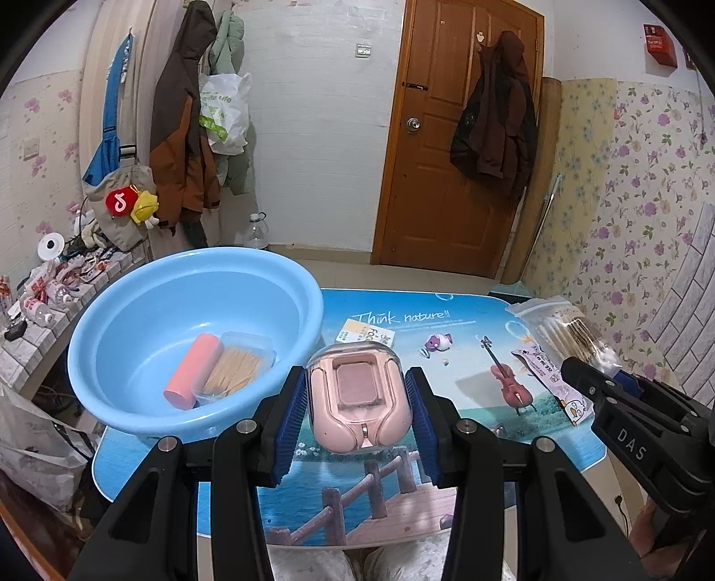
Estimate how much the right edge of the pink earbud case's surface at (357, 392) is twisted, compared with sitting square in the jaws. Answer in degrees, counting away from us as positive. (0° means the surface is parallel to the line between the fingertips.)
2
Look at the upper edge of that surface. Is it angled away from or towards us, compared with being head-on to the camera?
Away from us.
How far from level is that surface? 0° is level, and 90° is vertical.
14°.
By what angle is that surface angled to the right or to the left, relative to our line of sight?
4° to the right.
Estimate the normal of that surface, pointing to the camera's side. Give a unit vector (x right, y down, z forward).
[0.06, -0.71, -0.70]
